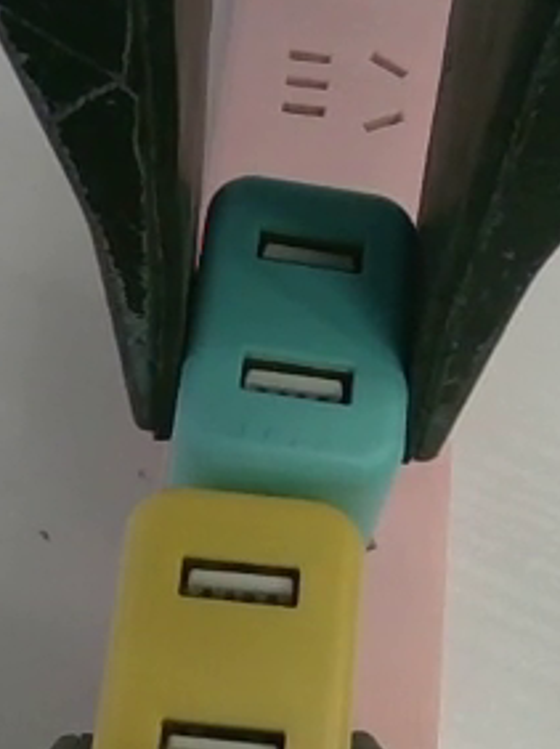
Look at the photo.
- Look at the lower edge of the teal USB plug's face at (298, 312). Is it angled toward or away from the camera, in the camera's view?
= toward
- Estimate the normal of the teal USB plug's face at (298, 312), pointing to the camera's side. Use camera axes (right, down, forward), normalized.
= x=0.12, y=-0.50, z=-0.86
